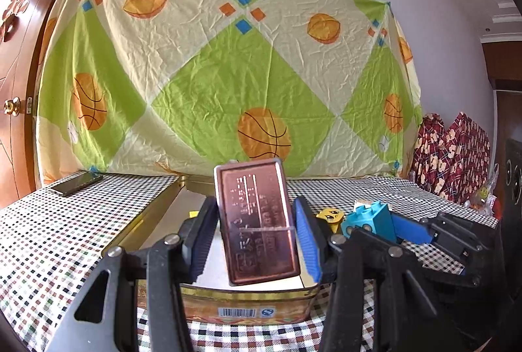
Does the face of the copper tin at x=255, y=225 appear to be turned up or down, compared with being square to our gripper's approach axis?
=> up
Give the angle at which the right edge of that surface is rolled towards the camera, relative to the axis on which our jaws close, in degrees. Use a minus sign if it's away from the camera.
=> 1
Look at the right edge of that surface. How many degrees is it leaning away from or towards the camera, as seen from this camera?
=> 0 deg
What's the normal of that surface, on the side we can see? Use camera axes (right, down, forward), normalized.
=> [0.02, -0.25, -0.97]
